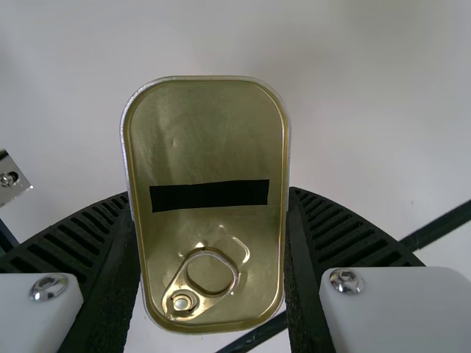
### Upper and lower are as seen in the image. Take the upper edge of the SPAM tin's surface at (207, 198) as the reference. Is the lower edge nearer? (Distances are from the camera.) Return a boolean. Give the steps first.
Normal (right, down, forward): (0.10, 0.19, -0.98)
Result: False

